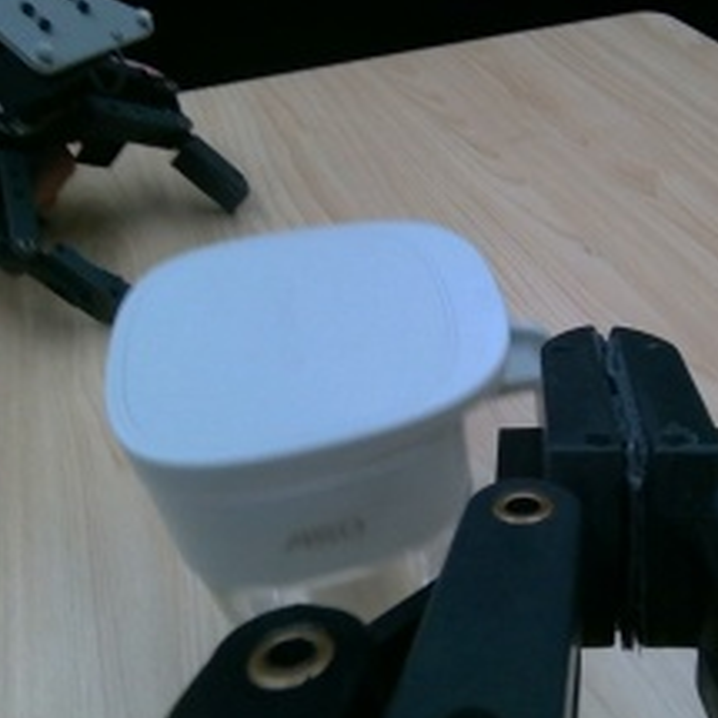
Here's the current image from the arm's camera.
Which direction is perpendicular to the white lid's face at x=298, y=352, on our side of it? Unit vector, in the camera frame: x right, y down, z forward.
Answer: [-0.11, -0.70, -0.71]
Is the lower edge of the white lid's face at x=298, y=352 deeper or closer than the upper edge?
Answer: closer
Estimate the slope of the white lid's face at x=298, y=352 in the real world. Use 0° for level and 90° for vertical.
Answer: 2 degrees
